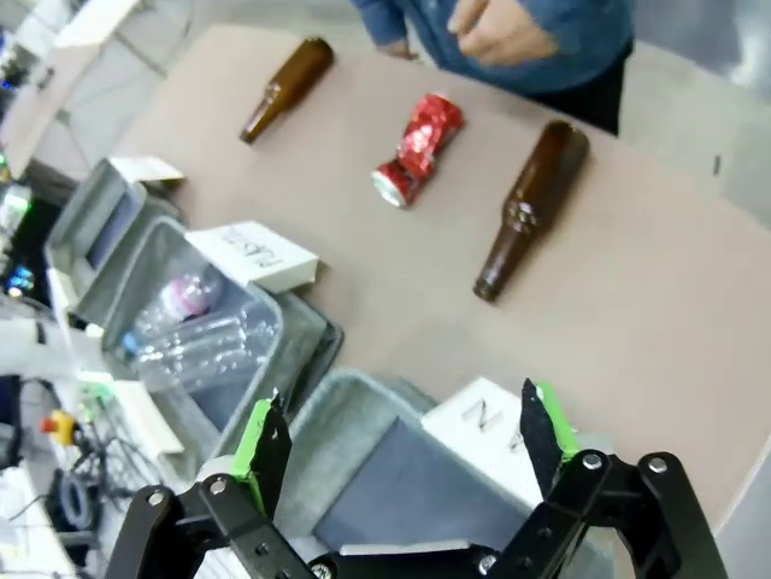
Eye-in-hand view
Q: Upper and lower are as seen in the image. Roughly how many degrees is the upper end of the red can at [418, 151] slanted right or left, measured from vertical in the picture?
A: Right by 33 degrees
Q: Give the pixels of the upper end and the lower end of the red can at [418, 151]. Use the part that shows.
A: [451, 101] and [387, 200]
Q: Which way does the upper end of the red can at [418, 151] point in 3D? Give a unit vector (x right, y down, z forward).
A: x=0.51, y=-0.86, z=0.06
